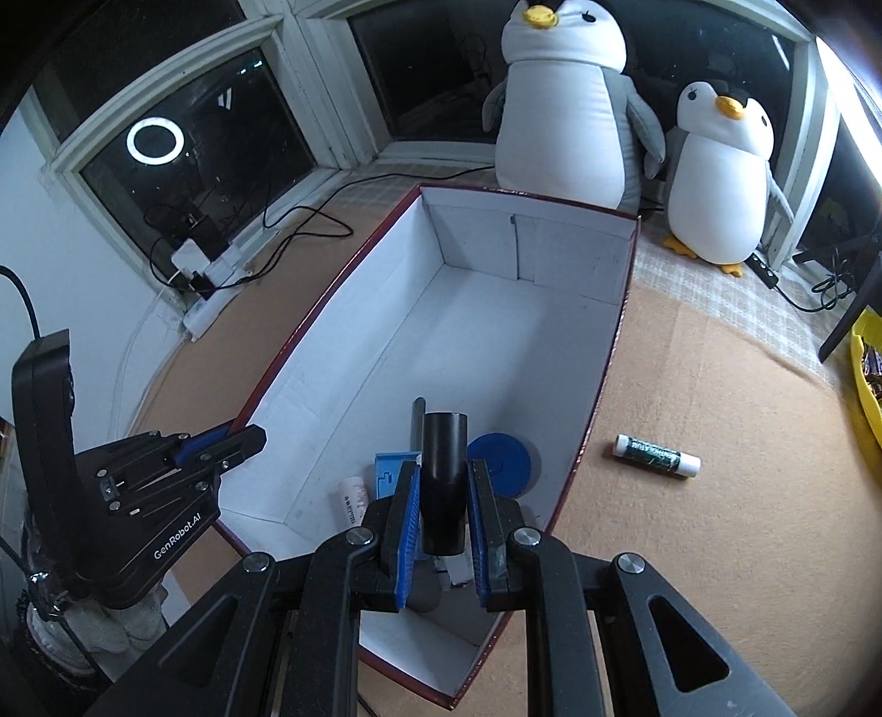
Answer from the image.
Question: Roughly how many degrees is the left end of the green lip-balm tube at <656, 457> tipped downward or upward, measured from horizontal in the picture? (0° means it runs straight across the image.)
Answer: 17° up

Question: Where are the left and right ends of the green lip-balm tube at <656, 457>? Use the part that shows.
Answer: <613, 443> and <699, 470>

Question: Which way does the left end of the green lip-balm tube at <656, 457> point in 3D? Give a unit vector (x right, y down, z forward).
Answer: [-0.89, -0.25, 0.39]

